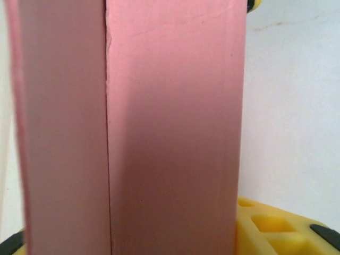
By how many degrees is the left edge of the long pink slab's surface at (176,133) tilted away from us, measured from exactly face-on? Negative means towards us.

-2

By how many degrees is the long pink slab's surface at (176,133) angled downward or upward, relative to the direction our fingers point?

Upward by 20°.

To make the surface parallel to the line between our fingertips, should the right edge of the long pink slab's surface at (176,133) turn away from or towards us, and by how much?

Turn it towards us by 1°.

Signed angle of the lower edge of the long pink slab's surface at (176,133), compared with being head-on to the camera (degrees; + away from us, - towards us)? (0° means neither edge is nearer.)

7

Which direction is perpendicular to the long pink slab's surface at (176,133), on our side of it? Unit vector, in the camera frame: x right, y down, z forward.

x=0.00, y=0.09, z=-1.00

